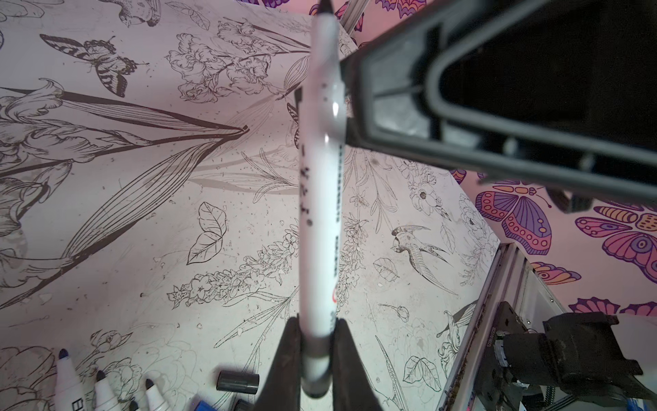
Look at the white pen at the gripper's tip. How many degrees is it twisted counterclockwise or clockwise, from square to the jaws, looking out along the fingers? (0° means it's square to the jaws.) 1° clockwise
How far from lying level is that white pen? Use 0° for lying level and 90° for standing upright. 39°
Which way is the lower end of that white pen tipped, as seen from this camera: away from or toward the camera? Away from the camera
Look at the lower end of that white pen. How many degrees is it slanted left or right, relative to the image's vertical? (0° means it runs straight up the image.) 1° left
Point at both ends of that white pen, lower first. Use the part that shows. 315,398 and 322,0
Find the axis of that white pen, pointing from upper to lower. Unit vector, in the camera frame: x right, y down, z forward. (-0.03, 0.96, 0.27)
